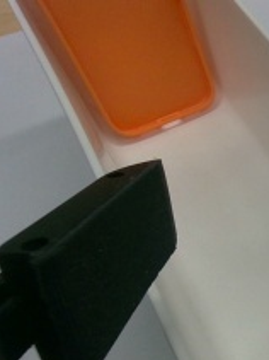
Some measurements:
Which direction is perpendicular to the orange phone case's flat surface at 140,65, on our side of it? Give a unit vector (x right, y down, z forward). (0.17, 0.41, -0.90)
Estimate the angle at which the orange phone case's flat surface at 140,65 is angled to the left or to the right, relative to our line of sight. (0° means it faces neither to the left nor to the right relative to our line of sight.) Right by 10°.
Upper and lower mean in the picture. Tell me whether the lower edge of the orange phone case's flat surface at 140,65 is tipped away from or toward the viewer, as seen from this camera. Away.
